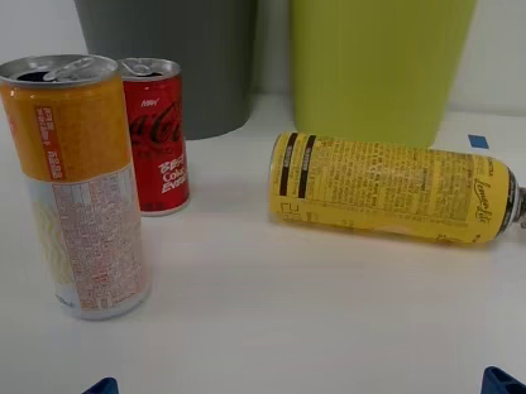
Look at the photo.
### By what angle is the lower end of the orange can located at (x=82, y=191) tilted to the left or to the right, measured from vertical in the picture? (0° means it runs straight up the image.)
12 degrees right

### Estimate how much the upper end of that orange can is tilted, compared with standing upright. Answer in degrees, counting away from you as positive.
-1

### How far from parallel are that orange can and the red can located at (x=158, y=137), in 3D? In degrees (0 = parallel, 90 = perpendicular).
2 degrees

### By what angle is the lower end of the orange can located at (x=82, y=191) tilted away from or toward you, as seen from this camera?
30 degrees away

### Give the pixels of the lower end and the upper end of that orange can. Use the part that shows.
(x=109, y=317) and (x=53, y=55)

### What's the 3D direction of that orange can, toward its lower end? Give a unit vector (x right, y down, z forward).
[-0.02, 0.87, 0.50]

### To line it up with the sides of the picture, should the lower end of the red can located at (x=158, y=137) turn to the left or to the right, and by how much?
Turn it 7 degrees left

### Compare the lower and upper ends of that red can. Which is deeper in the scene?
Lower

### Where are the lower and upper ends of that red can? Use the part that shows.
(x=167, y=212) and (x=148, y=58)

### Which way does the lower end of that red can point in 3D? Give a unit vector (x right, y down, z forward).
[0.00, 0.88, 0.48]

